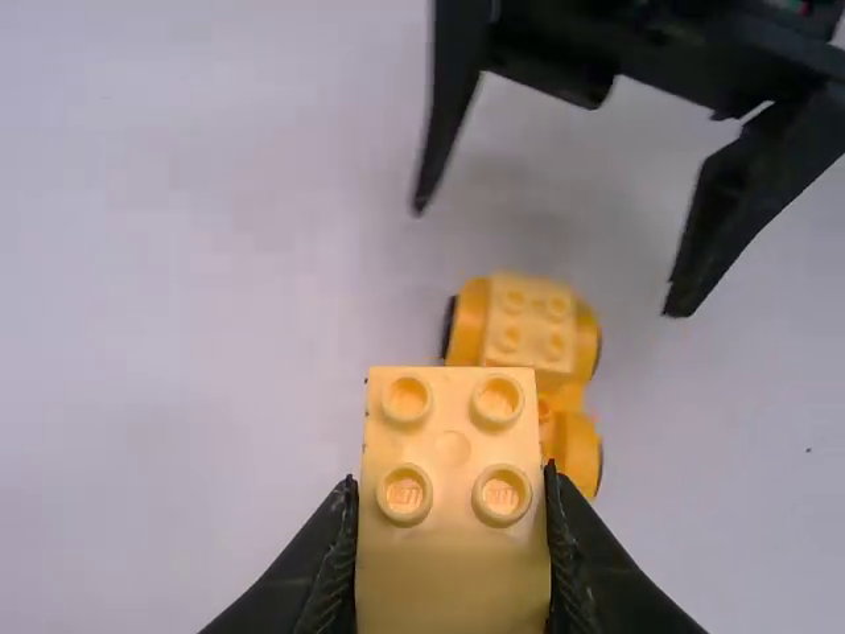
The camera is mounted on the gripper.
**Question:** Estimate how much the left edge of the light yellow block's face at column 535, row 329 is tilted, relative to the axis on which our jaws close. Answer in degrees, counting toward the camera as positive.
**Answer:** 3

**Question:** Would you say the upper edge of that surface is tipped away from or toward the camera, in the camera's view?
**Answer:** away

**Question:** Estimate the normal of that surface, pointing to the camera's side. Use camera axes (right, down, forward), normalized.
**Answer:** [0.03, -0.51, -0.86]

